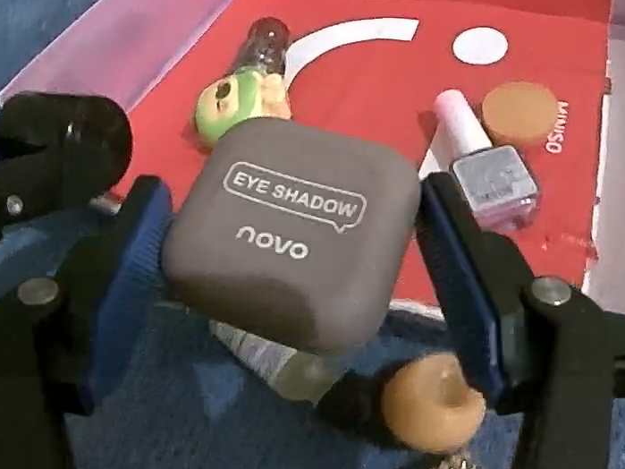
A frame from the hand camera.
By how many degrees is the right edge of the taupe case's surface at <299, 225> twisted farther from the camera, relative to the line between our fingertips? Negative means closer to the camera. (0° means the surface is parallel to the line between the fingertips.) -5
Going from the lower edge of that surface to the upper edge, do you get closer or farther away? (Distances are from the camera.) Farther away
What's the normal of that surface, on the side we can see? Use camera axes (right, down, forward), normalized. (-0.06, -0.44, -0.90)
